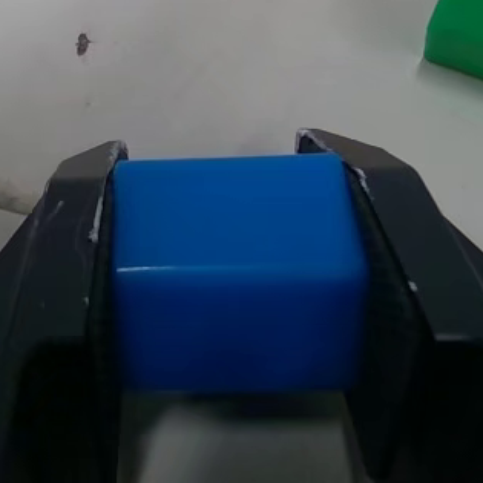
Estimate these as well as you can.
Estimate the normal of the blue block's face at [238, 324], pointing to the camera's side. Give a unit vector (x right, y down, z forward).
[0.05, 0.66, -0.75]
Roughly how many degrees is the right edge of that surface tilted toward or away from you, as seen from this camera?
3 deg away.
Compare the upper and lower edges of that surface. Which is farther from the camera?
Lower.
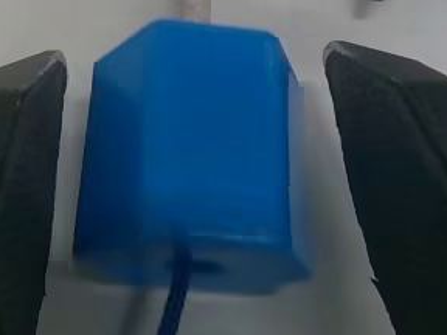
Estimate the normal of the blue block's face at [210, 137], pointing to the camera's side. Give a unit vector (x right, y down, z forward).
[0.16, -0.30, -0.94]
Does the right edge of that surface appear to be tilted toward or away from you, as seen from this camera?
Away.
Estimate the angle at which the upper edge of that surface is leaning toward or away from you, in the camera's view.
21 deg away.
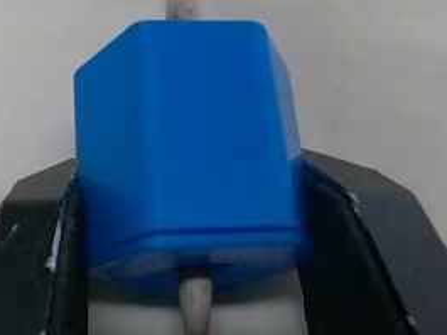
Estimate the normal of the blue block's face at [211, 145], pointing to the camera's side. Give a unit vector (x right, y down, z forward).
[0.26, -0.36, -0.89]
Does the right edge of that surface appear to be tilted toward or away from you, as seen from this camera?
Away.
